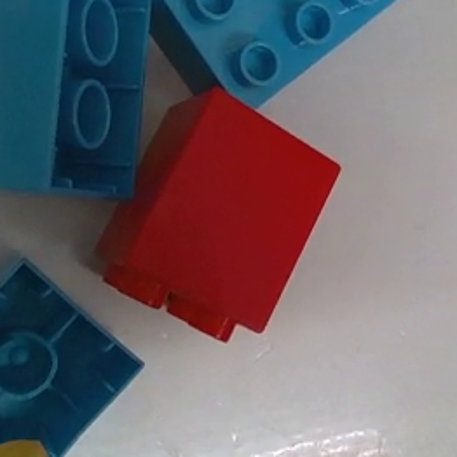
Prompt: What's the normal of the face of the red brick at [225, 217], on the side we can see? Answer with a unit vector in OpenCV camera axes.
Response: x=0.35, y=0.05, z=-0.94

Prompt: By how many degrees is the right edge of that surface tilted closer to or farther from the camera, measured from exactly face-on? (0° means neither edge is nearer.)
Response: farther from the camera by 20 degrees

